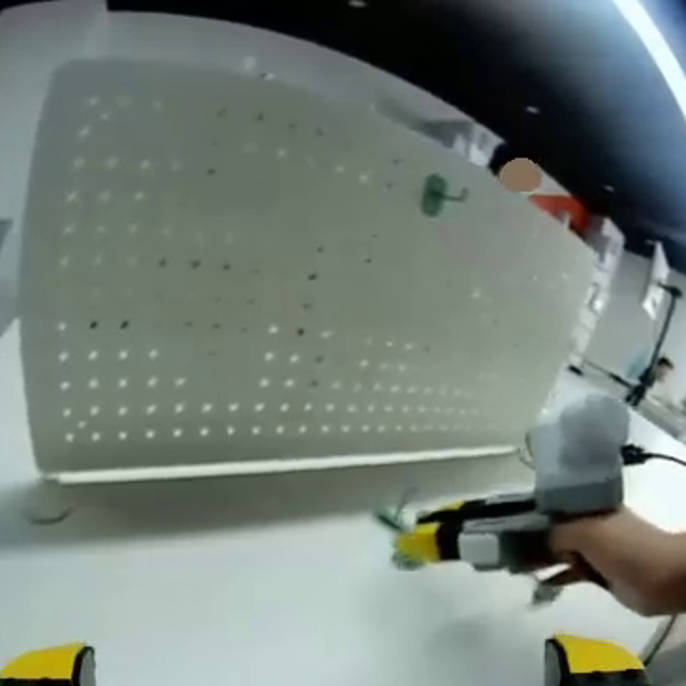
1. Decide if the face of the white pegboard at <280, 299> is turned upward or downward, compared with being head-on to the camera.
downward
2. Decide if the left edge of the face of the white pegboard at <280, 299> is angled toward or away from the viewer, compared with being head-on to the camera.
toward the viewer
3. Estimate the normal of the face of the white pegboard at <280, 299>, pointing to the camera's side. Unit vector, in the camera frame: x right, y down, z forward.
[0.46, 0.34, -0.82]
